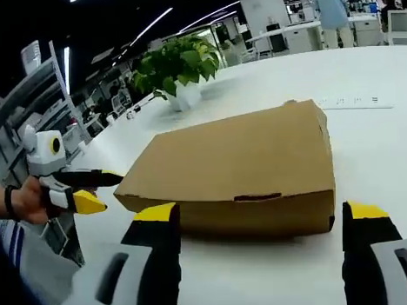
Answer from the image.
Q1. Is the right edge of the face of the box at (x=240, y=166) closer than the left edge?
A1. yes

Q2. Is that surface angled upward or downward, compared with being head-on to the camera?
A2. upward

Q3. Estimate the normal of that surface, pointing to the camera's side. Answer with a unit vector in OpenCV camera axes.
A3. [-0.46, -0.73, -0.50]

